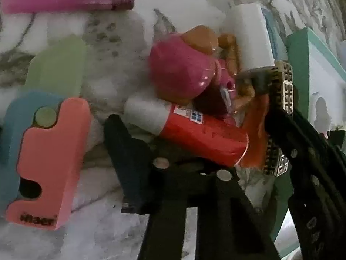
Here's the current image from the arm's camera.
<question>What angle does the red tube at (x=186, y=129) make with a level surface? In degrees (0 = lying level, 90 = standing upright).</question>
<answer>24 deg</answer>
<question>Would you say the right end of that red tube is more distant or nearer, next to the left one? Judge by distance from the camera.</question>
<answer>more distant</answer>
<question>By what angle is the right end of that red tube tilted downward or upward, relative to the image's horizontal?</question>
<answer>down by 23 deg</answer>
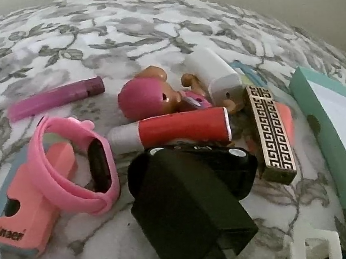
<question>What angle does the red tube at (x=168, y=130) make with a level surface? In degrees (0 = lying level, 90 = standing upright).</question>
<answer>25 deg</answer>
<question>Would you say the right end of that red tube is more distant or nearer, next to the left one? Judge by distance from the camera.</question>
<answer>nearer</answer>
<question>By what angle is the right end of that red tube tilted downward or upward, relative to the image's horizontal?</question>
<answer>up by 11 deg</answer>
